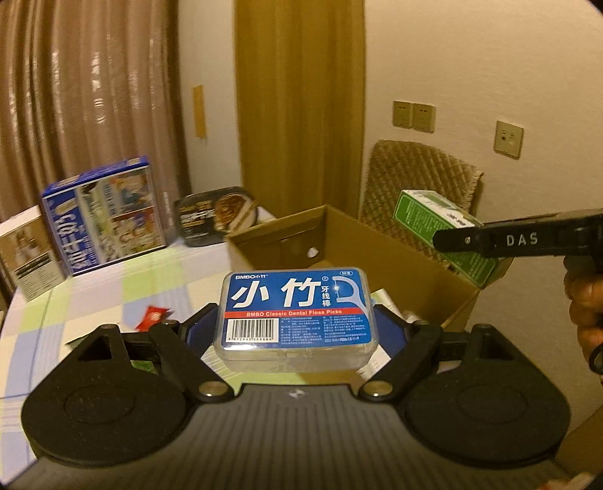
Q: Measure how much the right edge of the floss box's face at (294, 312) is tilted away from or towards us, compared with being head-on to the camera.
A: 1° towards us
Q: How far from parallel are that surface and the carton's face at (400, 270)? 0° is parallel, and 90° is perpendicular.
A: 85°
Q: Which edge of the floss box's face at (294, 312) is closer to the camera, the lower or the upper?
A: The lower edge
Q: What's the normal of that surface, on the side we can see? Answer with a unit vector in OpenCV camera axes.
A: (0.00, -0.72, -0.70)
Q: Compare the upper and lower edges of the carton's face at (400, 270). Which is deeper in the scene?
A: The lower edge
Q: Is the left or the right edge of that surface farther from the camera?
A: The left edge
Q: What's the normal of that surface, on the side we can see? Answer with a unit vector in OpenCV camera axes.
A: (-0.82, 0.32, -0.46)
